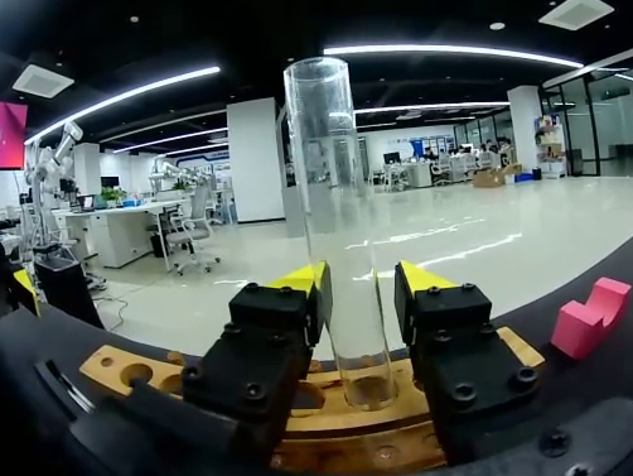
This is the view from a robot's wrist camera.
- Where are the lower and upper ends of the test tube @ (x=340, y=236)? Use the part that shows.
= (x=375, y=409) and (x=316, y=57)
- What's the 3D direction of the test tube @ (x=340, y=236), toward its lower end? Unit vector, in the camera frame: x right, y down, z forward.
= [0.16, 0.97, 0.18]
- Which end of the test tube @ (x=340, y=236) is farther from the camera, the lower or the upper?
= lower
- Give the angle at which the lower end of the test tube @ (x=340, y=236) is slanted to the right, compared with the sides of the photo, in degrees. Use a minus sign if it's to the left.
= 9
